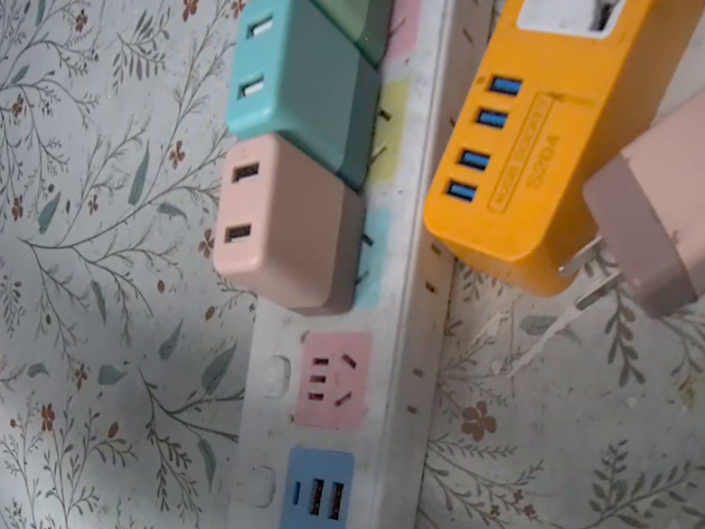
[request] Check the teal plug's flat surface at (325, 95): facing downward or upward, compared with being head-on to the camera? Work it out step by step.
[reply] Normal (right, down, forward): x=0.76, y=-0.11, z=-0.65
Result: up
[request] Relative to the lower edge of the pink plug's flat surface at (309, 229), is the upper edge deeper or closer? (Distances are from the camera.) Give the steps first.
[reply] Normal (right, down, forward): x=0.76, y=-0.12, z=-0.64
Result: deeper
